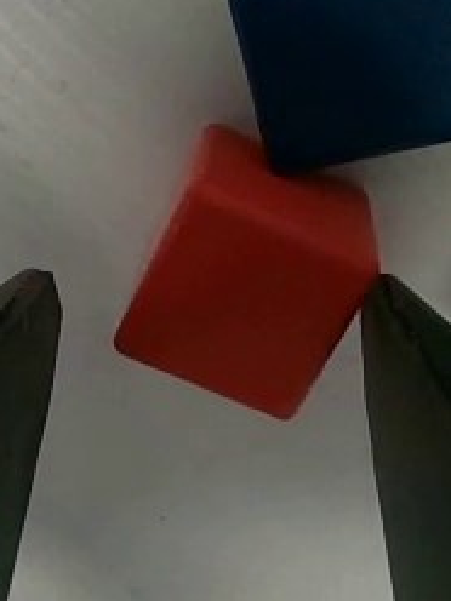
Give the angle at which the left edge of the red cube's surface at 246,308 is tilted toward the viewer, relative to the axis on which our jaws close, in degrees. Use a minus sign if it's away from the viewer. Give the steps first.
Normal (right, down, forward): [-0.07, 0.46, -0.89]
Line between the fingertips: [1.00, 0.01, -0.02]
Result: -3
